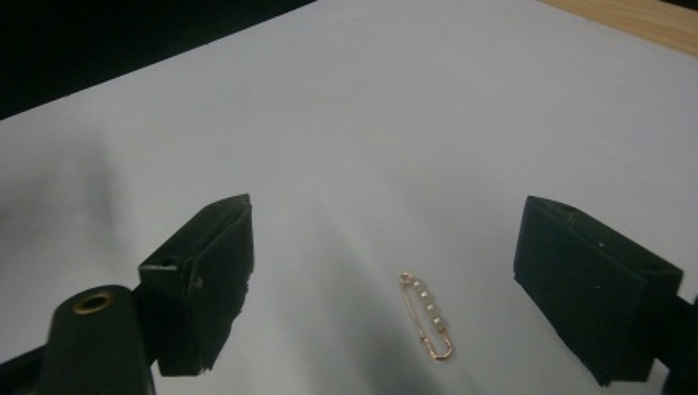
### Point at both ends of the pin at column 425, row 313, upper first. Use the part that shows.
column 406, row 272 and column 445, row 358

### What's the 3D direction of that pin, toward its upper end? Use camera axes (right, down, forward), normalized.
[-0.29, -0.72, 0.63]

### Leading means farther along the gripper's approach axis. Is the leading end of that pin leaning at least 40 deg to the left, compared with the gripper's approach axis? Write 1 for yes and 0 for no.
0

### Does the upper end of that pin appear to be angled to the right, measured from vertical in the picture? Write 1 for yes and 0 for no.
0

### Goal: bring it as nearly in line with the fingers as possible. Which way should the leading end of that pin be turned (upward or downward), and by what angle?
Turn it 31 deg down

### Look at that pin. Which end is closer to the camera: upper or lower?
Lower

